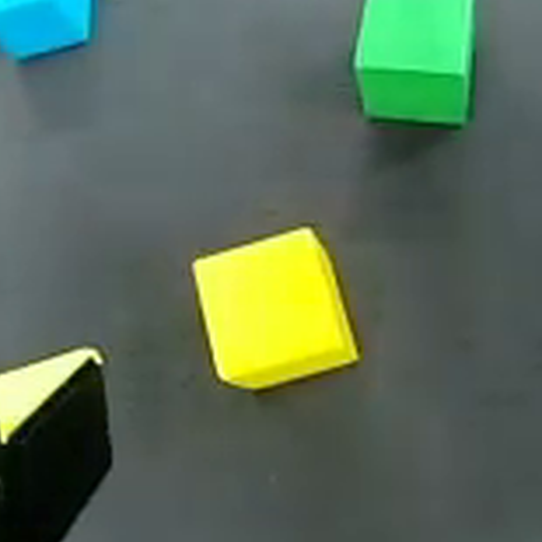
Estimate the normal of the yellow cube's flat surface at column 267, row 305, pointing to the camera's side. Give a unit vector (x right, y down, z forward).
(-0.23, -0.26, -0.94)

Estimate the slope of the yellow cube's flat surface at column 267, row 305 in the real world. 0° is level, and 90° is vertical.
1 deg.

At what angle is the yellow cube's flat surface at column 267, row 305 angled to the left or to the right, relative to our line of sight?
14 deg to the left.

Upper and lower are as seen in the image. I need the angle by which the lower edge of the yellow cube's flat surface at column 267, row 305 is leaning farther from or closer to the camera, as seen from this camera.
13 deg closer to the camera.

